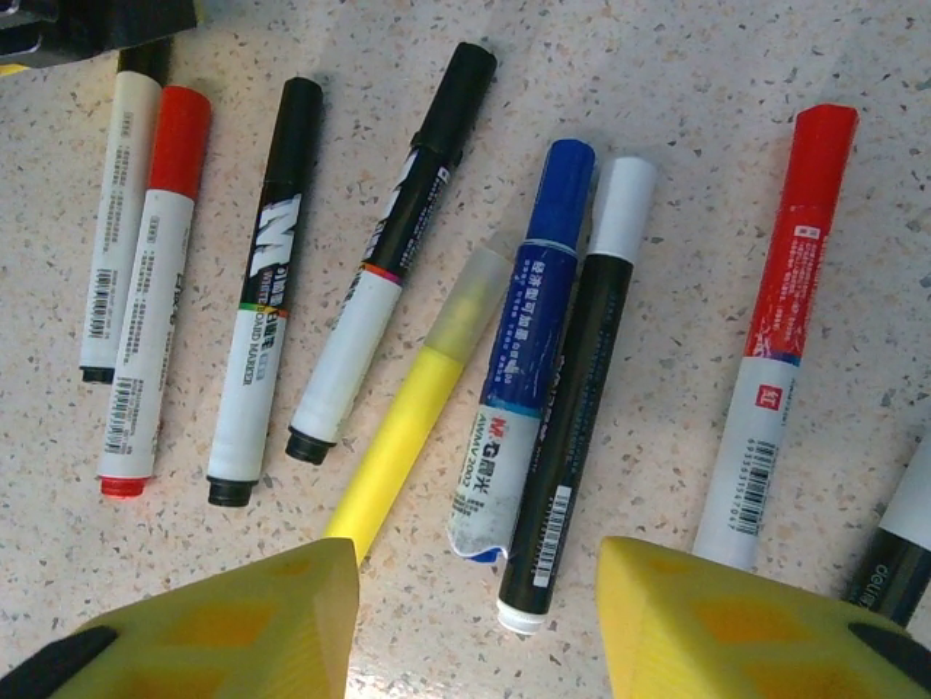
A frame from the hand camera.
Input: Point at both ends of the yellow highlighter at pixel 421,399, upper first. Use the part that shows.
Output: 498,254 and 340,553
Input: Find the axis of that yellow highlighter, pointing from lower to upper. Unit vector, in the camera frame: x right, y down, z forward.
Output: (0.47, -0.88, 0.03)
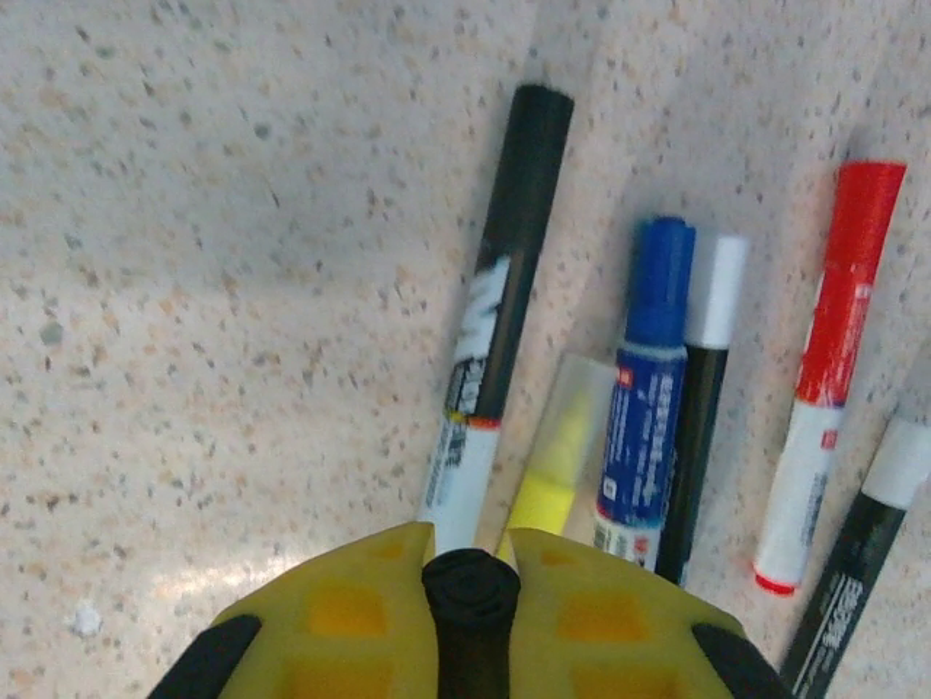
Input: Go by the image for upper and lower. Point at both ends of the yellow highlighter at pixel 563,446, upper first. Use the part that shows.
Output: 596,357 and 528,537
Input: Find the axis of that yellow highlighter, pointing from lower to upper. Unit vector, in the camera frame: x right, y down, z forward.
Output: (0.32, -0.94, -0.13)
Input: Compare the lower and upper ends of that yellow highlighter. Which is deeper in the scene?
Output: the lower end
